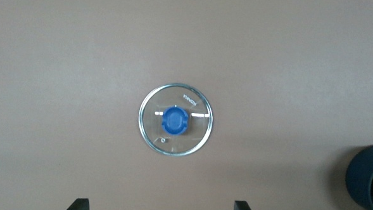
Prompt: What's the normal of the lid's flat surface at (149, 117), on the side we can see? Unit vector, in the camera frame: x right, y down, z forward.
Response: (0.00, -0.01, -1.00)

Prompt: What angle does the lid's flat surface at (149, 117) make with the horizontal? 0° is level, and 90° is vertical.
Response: 0°

